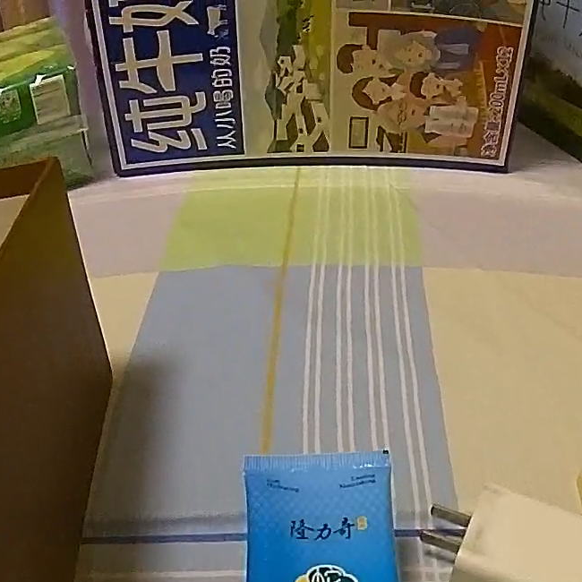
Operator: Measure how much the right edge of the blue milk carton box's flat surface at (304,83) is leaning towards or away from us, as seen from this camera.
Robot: 0 degrees
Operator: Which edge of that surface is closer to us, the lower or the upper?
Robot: Upper
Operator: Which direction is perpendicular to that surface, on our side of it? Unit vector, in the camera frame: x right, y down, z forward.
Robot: [0.00, 0.61, -0.80]
